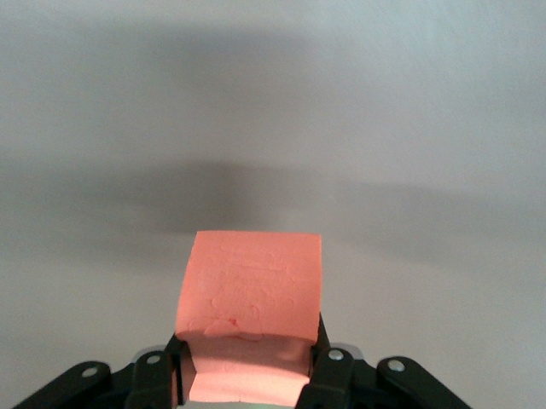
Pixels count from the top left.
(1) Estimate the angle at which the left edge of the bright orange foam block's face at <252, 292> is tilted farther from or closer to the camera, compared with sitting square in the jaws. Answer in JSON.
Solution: {"direction": "closer", "degrees": 1}
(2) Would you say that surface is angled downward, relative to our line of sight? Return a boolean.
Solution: false
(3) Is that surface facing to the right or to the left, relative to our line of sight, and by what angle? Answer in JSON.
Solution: {"direction": "left", "degrees": 3}
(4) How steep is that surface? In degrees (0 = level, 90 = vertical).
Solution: 74°
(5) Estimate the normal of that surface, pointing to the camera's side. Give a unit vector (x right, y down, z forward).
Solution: [0.00, -0.74, -0.68]
